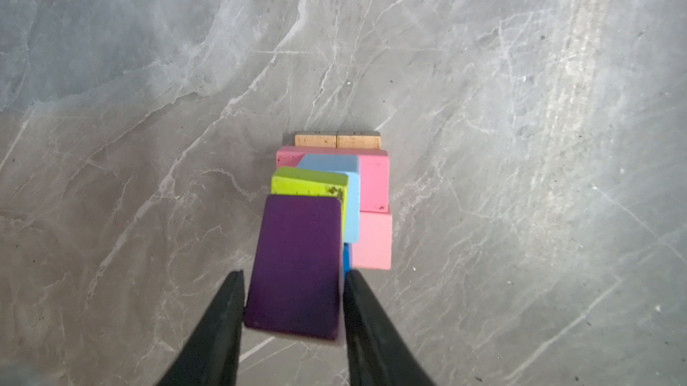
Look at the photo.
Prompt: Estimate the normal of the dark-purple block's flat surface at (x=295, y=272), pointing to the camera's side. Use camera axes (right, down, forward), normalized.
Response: x=0.03, y=-0.34, z=-0.94

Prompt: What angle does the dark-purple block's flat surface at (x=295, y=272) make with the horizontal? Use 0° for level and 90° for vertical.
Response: 40 deg

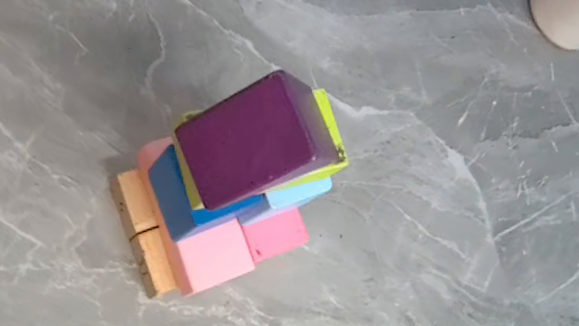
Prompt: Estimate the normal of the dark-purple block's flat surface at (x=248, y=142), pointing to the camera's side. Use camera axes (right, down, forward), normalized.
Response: x=-0.25, y=0.02, z=-0.97

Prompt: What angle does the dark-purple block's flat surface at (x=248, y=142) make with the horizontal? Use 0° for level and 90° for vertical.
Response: 46 deg

